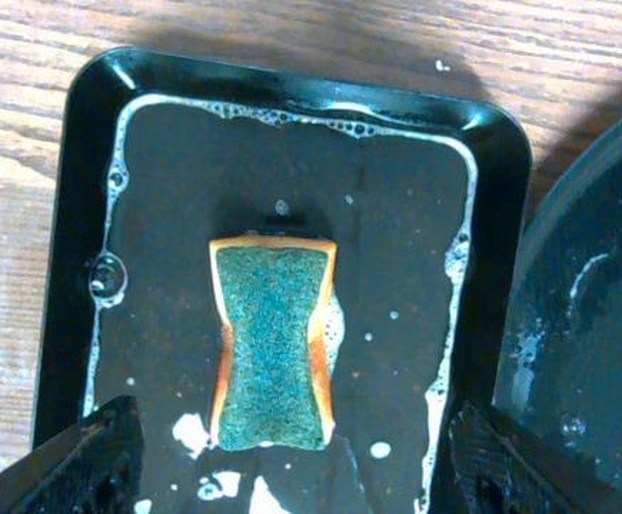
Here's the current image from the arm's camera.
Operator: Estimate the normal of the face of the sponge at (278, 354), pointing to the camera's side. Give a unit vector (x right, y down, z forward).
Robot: [0.09, 0.04, -0.99]
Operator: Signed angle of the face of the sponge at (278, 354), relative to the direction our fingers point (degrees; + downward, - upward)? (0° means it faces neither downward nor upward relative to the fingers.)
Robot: -24
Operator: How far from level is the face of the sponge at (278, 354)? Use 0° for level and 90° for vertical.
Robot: 1 degree
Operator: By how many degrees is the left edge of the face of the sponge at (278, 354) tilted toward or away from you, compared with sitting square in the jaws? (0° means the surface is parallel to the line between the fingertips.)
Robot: toward by 4 degrees
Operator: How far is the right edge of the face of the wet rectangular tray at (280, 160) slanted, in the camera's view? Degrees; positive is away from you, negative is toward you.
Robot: 1
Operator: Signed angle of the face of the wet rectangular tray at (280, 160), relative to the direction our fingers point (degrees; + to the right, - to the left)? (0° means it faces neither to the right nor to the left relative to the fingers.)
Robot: 4
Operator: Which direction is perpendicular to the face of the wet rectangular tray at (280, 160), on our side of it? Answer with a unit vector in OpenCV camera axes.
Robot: [0.09, 0.07, -0.99]
